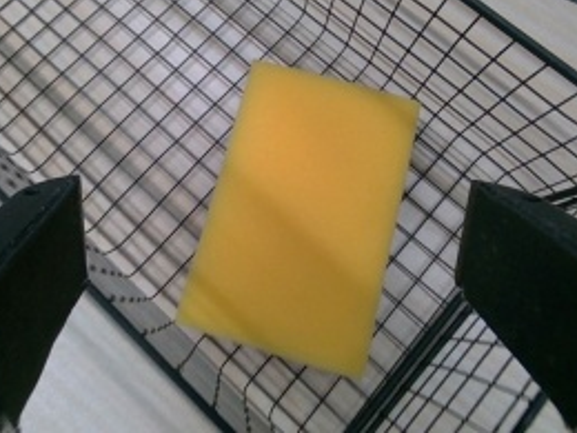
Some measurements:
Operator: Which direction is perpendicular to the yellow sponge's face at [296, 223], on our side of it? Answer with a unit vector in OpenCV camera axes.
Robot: (0.11, -0.17, -0.98)
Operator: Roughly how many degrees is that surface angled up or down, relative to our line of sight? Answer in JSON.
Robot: {"direction": "up", "degrees": 9}
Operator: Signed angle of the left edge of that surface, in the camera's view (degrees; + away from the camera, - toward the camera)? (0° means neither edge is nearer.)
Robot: -7
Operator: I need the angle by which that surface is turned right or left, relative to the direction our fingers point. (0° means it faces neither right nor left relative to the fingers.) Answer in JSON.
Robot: {"direction": "left", "degrees": 2}
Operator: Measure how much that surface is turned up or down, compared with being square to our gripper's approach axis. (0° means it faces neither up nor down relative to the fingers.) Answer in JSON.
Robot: {"direction": "up", "degrees": 33}
